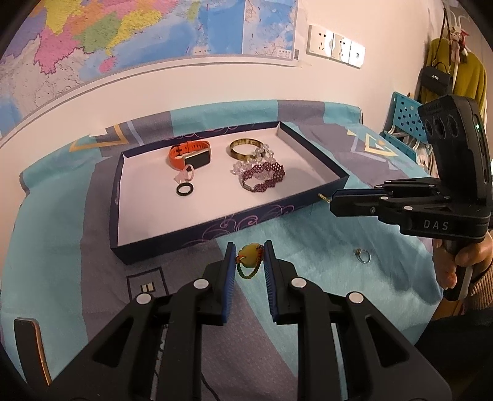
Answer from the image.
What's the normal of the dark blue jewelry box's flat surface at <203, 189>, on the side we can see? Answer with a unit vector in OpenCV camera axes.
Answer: x=0.07, y=-0.69, z=-0.72
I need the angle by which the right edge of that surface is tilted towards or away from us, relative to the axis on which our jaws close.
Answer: 4 deg away
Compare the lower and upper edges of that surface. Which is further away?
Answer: upper
